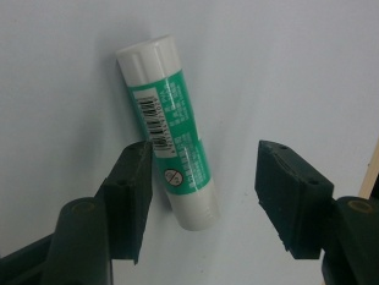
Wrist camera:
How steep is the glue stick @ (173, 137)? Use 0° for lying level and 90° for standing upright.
1°.
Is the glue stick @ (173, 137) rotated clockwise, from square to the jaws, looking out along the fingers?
No.
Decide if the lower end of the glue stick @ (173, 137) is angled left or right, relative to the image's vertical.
Right.
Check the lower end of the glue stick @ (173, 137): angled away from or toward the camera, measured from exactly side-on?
Away.
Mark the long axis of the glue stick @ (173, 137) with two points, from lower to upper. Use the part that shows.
(204, 229) and (142, 42)
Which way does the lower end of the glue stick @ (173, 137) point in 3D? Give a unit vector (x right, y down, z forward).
x=0.27, y=0.87, z=0.41
